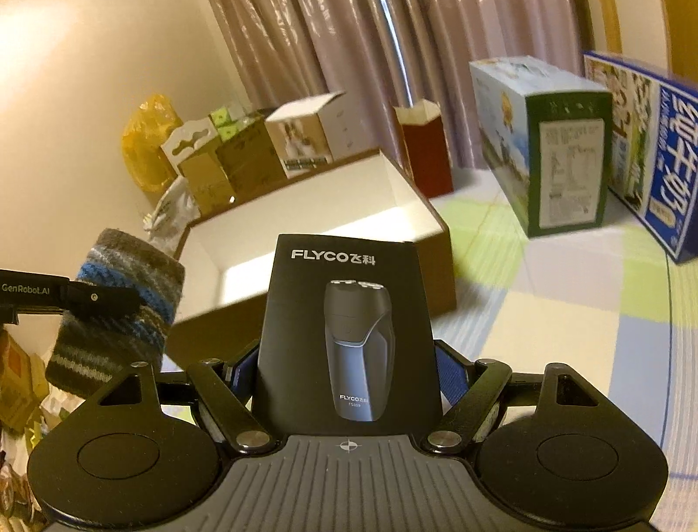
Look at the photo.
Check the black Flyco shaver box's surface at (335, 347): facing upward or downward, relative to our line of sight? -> Up
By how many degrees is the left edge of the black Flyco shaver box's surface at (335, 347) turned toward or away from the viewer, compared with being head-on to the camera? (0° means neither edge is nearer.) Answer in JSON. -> {"direction": "toward", "degrees": 5}
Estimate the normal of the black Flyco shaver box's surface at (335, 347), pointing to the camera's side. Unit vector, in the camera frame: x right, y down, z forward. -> x=0.11, y=-0.59, z=-0.80
